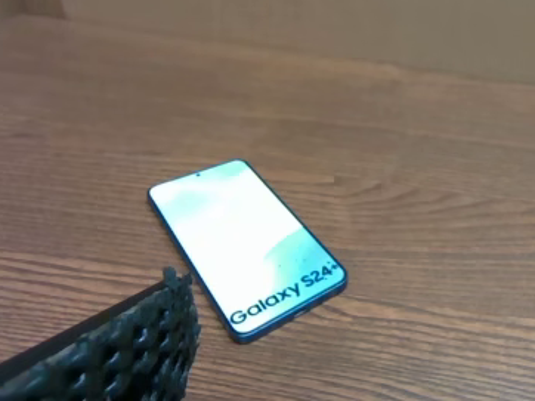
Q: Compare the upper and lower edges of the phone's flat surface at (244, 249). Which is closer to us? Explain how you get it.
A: Normal (right, down, forward): (-0.07, -0.77, -0.63)
Result: lower
